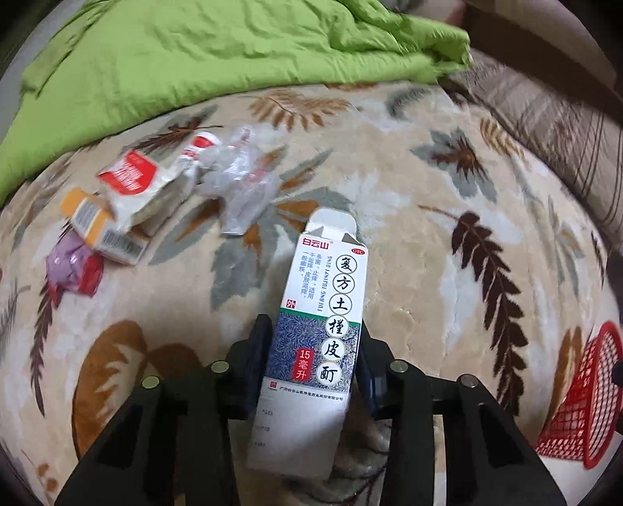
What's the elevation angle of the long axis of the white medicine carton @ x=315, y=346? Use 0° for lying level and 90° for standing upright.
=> 1 degree
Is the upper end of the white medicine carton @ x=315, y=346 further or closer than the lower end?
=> further
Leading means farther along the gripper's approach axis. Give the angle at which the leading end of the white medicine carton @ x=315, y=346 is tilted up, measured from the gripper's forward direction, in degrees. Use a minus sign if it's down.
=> 43
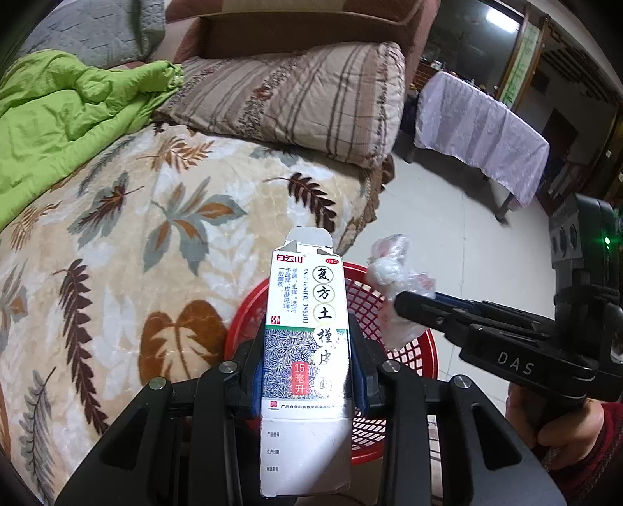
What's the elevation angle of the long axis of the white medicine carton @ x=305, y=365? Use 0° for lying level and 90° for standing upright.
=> 4 degrees
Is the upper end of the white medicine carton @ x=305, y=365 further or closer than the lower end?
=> further
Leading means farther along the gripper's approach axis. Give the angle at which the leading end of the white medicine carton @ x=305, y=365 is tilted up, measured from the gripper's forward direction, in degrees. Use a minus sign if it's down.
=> 40
